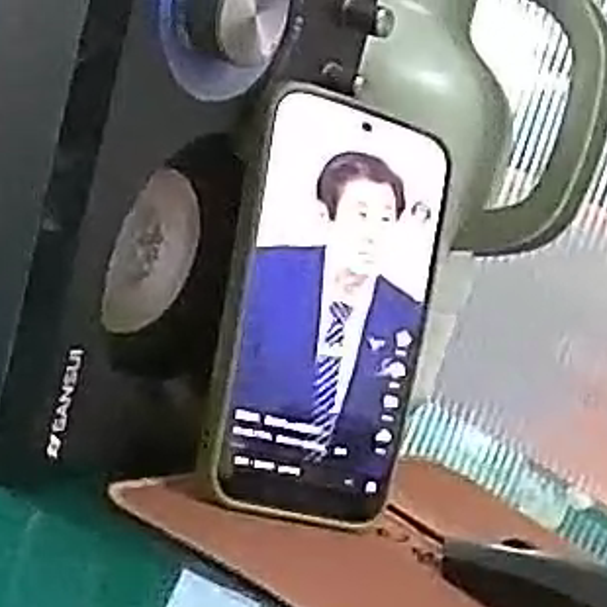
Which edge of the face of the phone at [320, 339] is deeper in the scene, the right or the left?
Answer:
the right edge
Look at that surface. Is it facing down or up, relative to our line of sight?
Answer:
down
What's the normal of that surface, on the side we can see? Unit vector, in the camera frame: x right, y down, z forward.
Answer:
x=0.57, y=0.17, z=-0.80
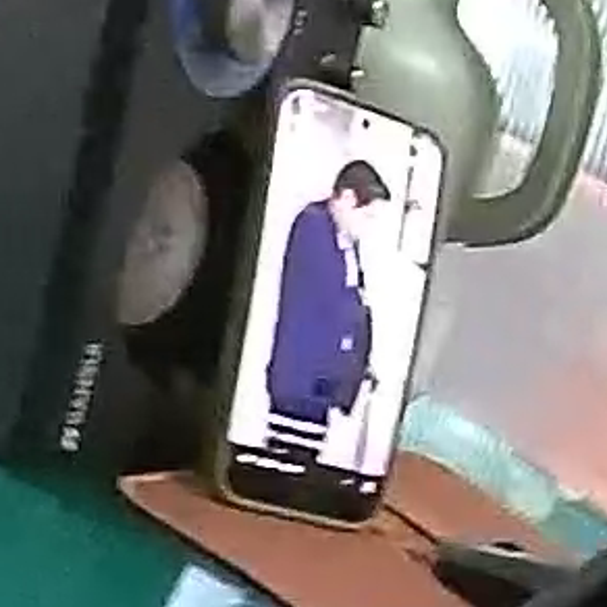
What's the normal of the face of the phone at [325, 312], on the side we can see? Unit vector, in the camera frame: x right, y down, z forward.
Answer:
x=0.57, y=0.21, z=-0.79
